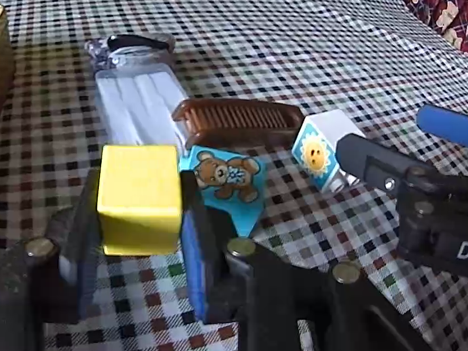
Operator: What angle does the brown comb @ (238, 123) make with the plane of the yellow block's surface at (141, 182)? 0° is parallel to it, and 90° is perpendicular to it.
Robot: 18 deg
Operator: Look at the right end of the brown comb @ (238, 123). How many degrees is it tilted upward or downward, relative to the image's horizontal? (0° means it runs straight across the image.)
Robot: downward by 2 deg
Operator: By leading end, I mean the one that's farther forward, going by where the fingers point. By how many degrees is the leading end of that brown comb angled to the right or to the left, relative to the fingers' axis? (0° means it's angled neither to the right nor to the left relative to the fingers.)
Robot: to the right by 66 deg
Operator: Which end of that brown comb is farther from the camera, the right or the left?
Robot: the right end
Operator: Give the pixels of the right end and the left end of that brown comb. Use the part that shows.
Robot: (304, 125) and (171, 121)
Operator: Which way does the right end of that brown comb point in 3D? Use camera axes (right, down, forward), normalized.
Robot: x=0.74, y=-0.06, z=0.67
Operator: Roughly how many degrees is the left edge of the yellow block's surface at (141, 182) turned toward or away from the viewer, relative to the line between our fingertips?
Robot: toward the viewer by 1 deg
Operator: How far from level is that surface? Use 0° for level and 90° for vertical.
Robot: 1 deg
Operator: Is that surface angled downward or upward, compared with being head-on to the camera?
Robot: upward
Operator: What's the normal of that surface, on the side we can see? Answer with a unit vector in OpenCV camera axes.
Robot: x=0.21, y=-0.62, z=-0.75
